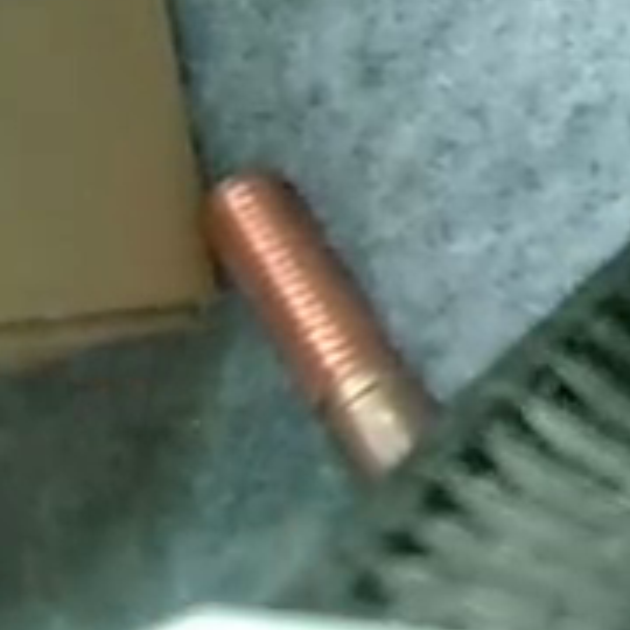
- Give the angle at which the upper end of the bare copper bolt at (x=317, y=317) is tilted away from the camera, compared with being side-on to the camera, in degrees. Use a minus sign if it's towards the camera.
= 21
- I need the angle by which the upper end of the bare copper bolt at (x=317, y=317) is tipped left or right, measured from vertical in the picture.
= 32° left
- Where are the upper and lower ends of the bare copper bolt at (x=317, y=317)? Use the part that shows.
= (x=229, y=178) and (x=405, y=457)
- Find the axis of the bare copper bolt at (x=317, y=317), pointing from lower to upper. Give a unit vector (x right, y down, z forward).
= x=-0.49, y=-0.79, z=0.36
